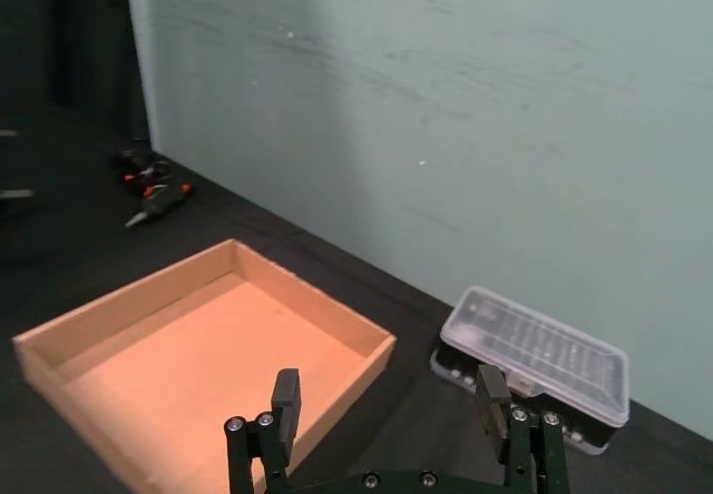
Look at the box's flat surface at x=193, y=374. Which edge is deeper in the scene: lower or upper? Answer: upper
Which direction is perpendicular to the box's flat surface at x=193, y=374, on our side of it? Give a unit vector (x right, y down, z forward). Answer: [0.19, -0.83, -0.53]
